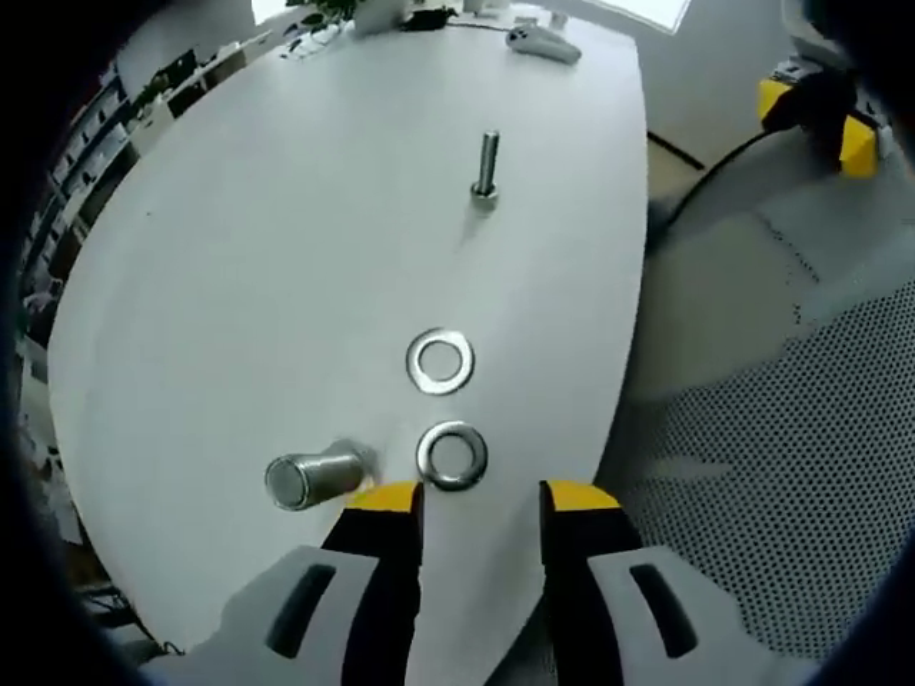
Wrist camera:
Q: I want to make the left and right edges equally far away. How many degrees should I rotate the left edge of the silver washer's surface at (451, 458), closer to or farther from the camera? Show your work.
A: Normal (right, down, forward): (0.01, -0.31, -0.95)
Result: Turn it closer to the camera by 1 deg
